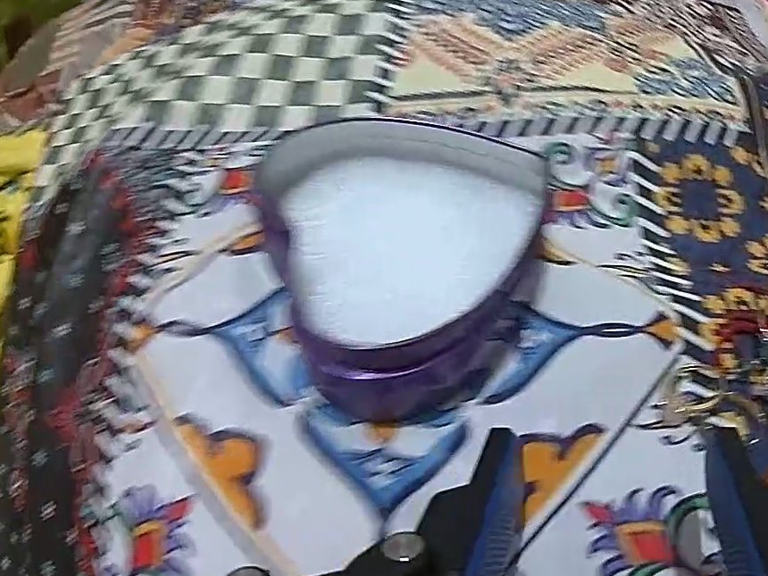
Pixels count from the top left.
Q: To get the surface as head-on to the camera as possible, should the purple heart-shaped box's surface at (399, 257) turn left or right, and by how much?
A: Turn it right by 7°
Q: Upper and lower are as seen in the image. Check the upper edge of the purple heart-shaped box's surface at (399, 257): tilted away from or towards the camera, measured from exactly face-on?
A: Away from the camera
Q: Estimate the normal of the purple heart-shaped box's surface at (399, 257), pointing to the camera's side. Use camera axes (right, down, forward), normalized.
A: x=-0.12, y=-0.67, z=-0.73
